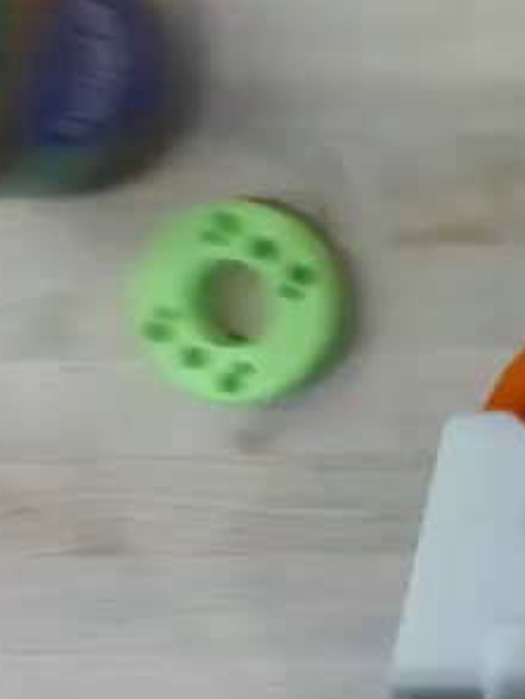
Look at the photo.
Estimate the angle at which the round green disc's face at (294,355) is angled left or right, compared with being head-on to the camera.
Left by 27°
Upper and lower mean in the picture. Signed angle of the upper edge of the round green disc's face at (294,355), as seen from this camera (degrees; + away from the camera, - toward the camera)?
-8
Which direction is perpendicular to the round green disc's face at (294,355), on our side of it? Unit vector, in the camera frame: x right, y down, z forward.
[-0.47, 0.11, -0.87]
